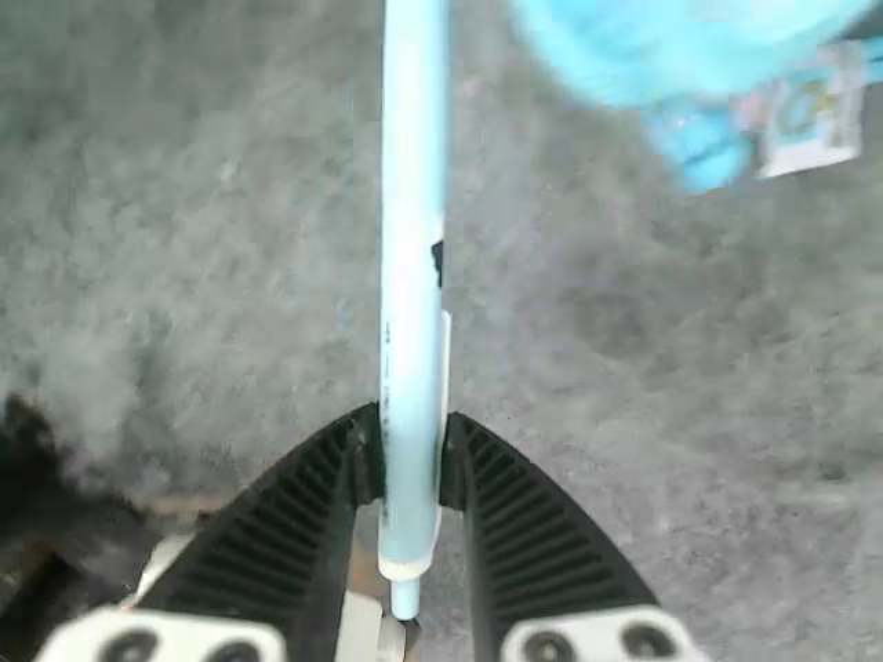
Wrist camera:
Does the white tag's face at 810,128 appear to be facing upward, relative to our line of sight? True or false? false
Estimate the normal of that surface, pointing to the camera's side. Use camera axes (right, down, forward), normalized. x=-0.08, y=0.46, z=-0.88
